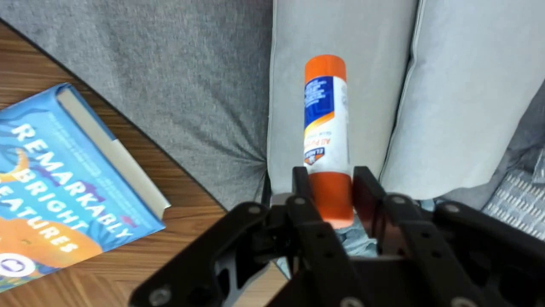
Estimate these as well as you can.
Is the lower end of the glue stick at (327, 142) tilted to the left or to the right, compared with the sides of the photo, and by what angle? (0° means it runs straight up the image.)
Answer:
4 degrees to the right
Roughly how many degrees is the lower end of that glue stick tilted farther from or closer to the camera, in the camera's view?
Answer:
29 degrees closer to the camera
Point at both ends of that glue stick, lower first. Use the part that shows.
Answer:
(333, 228) and (321, 55)
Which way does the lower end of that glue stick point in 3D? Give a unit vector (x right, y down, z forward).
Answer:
(-0.01, 0.91, -0.42)
